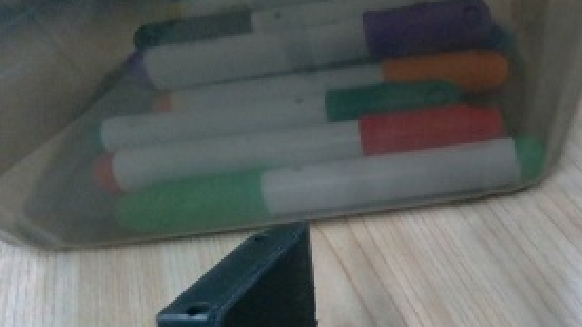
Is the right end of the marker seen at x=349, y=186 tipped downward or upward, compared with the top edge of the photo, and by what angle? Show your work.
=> Ends: right x=545, y=160; left x=116, y=217
Result: 8 deg up.
